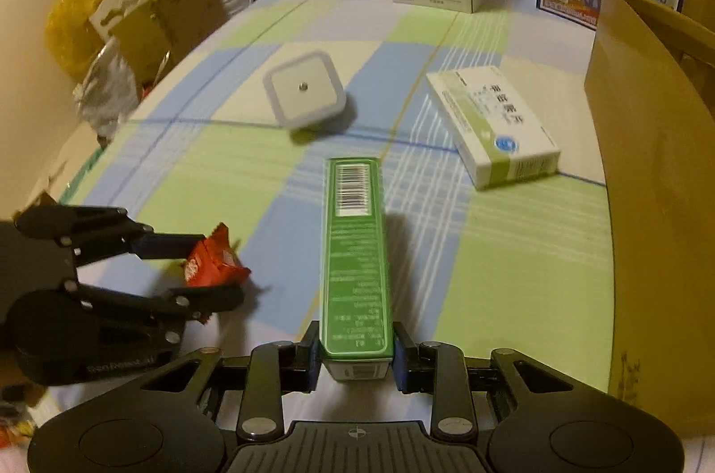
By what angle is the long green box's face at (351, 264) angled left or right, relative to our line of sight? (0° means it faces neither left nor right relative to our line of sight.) 4° left
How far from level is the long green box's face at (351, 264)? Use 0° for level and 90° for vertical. 8°
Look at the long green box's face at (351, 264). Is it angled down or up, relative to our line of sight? Up
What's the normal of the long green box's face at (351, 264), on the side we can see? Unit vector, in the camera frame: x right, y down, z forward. (-0.05, -0.56, -0.83)
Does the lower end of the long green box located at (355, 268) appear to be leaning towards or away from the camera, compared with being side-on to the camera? Towards
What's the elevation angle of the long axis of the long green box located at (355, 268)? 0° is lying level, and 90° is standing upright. 3°
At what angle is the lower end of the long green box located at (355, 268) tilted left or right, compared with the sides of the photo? 1° right
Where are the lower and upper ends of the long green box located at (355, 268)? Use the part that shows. (356, 379) and (353, 157)
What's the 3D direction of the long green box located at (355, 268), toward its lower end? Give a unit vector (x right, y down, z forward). (0.02, 0.83, -0.56)
